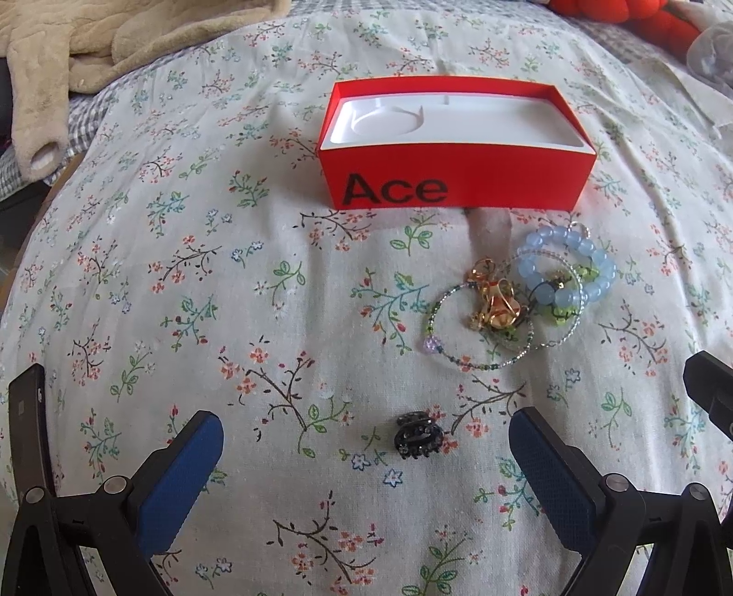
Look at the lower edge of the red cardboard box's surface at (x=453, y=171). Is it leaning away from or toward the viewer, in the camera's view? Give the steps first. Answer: Normal (right, down, forward): [-0.06, 0.90, -0.44]
Result: Away
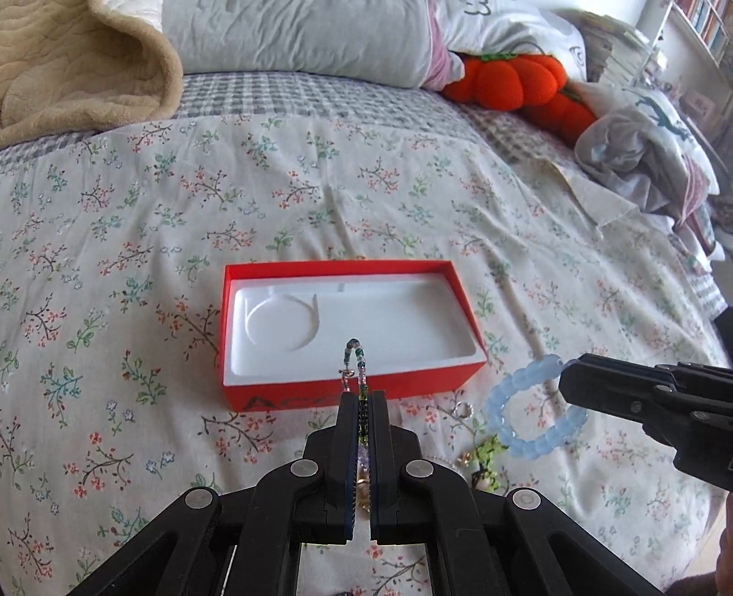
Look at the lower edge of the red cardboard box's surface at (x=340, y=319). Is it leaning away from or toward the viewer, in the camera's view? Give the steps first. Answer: Normal (right, down, forward): [0.16, -0.58, -0.80]
Result: Toward
